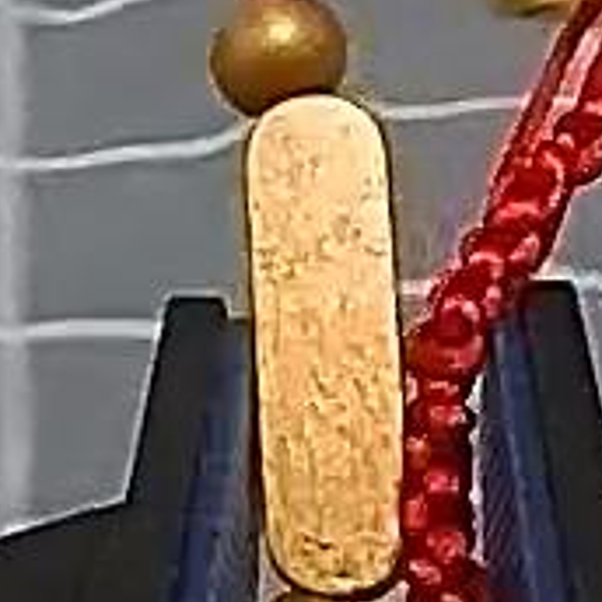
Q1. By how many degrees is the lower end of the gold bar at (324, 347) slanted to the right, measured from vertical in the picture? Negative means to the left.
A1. 0

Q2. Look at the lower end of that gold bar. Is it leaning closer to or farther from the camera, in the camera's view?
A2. closer

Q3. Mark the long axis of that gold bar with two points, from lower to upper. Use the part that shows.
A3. (325, 598) and (324, 95)

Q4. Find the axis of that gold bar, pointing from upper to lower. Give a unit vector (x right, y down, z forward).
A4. x=-0.01, y=0.84, z=-0.54

